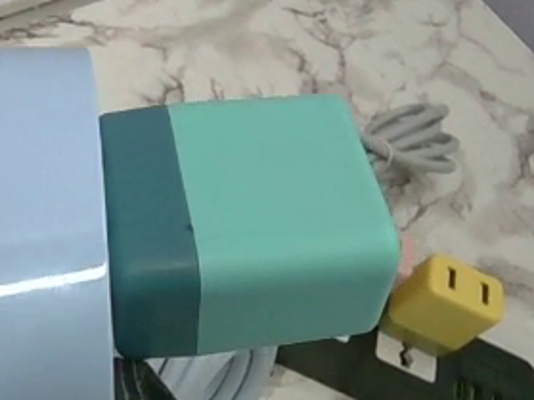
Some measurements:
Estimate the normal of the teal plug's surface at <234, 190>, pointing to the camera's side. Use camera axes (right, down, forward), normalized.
[0.16, -0.67, -0.73]
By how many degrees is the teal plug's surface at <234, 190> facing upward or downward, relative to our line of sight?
up by 43°
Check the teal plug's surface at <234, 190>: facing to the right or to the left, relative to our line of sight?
right
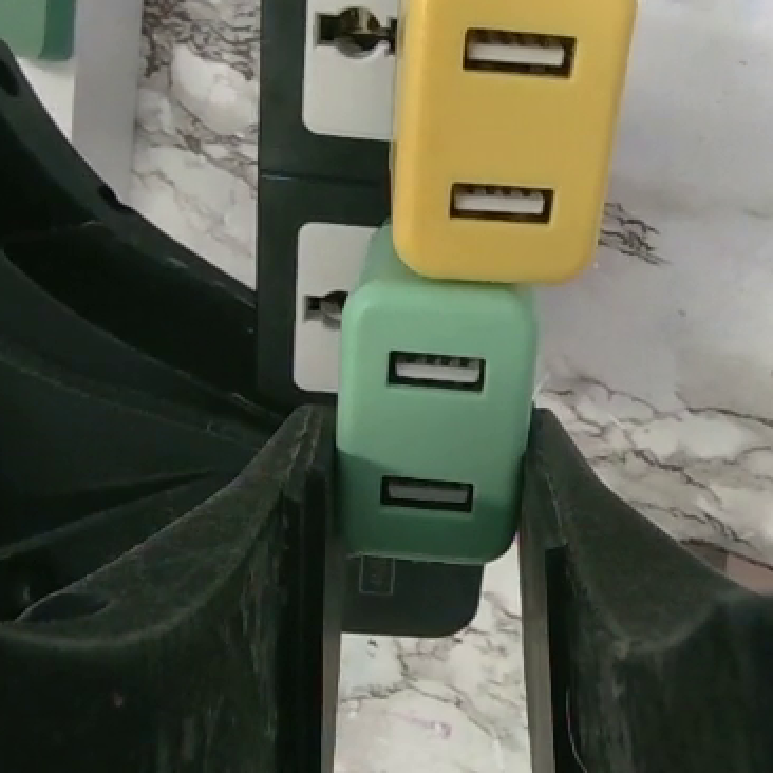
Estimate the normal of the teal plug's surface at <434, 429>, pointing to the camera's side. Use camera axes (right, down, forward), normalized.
[-0.17, 0.33, -0.93]
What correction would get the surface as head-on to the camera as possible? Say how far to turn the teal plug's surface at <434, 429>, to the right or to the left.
turn it right by 7°
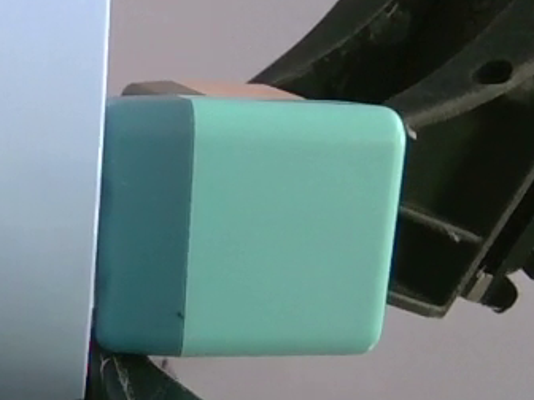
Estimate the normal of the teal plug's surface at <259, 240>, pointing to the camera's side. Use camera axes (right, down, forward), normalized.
[0.32, 0.15, -0.94]
